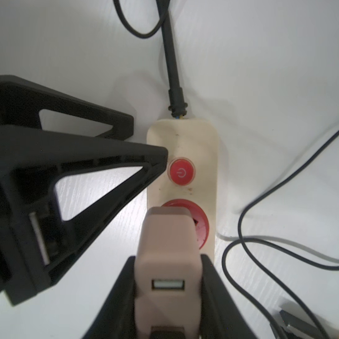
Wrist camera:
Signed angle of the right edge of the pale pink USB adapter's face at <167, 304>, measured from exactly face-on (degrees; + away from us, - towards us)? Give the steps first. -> Normal (right, down, forward): (0.04, 0.08, -1.00)
Result: 2
